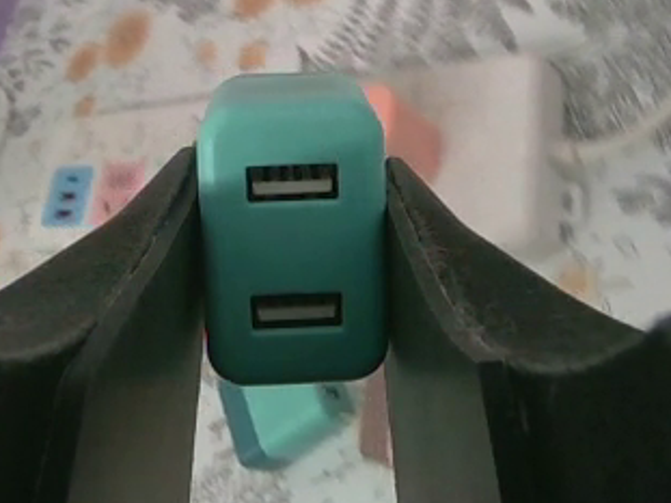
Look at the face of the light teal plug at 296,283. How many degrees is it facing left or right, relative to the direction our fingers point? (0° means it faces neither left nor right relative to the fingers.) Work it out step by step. Normal (right, down, forward): x=0.03, y=0.33, z=-0.94
Fingers: x=-0.01, y=-0.88, z=0.47
Result: 0 degrees
